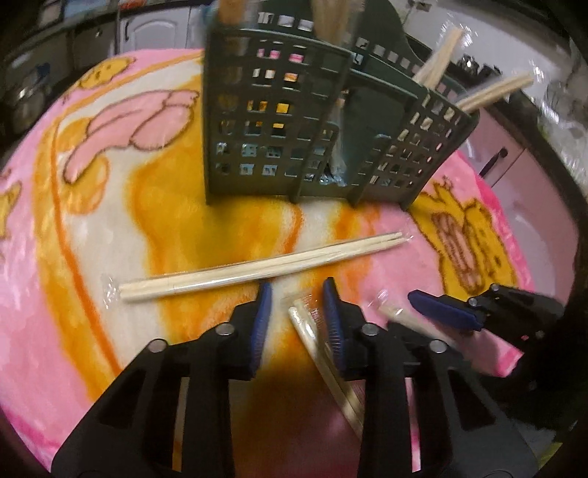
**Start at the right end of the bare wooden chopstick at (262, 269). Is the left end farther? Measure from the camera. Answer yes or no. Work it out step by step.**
Ends: left (118, 294); right (406, 235)
Axis, right to left (right, down, forward): (-0.91, 0.16, -0.37)
Result: no

